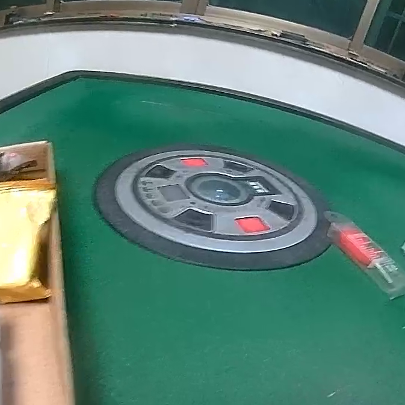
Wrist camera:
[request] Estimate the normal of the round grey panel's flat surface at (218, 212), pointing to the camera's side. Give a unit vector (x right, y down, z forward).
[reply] x=0.15, y=-0.85, z=-0.50
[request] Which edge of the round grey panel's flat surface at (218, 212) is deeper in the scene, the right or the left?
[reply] right
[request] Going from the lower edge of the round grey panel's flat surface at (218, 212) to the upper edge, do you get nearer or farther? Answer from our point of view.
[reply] farther
